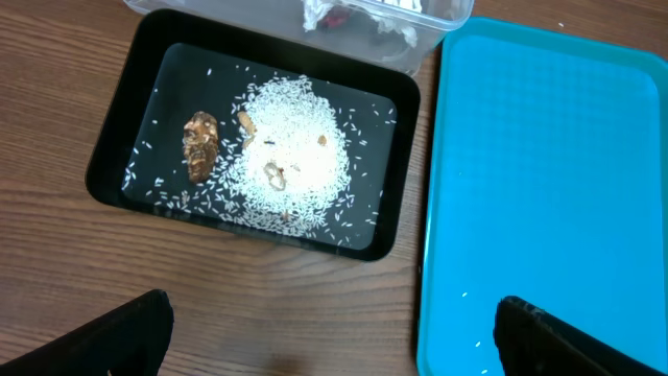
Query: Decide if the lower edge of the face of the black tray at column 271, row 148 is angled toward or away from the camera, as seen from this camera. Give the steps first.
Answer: Normal (right, down, forward): x=0.13, y=-0.15, z=-0.98
Result: Toward.
